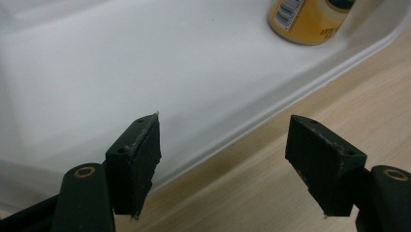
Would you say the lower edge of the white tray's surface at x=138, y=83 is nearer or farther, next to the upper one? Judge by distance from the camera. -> nearer
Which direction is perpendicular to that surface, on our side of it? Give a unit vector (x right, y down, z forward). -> x=0.01, y=-0.45, z=-0.89
